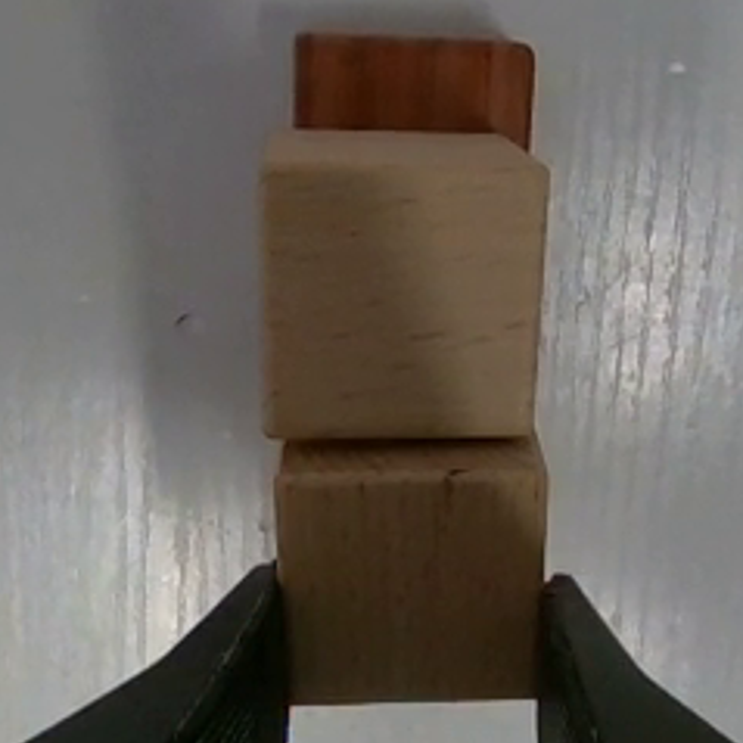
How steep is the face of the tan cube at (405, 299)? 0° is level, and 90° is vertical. 2 degrees
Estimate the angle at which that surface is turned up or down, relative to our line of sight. Down by 16 degrees
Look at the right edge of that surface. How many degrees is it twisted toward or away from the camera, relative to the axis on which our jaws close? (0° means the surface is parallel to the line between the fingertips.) Away by 7 degrees
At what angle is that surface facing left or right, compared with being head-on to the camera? Right by 4 degrees
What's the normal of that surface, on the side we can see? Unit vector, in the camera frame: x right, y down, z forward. (0.04, 0.32, -0.95)
